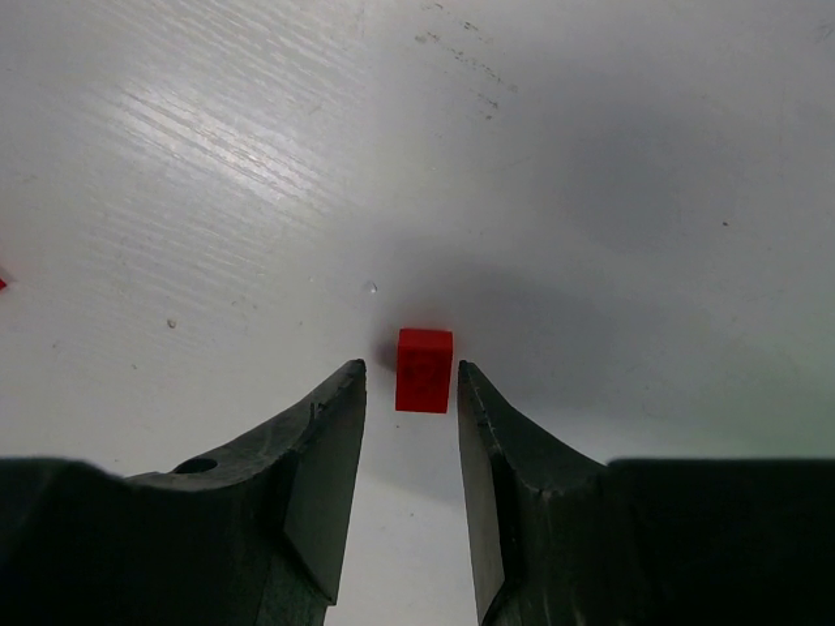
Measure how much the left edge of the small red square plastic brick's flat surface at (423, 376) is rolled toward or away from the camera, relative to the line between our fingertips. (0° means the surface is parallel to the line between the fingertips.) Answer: 0°
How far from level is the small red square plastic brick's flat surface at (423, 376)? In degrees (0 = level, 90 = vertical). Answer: 2°
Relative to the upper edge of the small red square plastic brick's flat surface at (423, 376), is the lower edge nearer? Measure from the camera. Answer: no
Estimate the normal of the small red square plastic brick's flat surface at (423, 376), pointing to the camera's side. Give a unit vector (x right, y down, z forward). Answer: x=-0.02, y=0.45, z=-0.89
